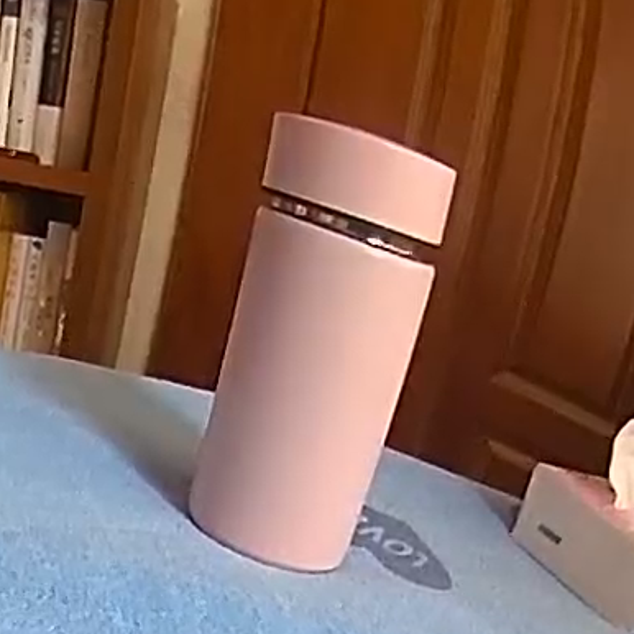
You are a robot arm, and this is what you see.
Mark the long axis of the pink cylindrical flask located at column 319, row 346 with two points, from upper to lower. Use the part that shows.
column 368, row 131 and column 256, row 562

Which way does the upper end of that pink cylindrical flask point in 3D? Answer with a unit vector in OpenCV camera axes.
[0.29, -0.95, -0.14]

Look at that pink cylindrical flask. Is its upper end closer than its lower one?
yes

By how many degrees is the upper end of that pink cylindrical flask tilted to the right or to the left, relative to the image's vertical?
15° right

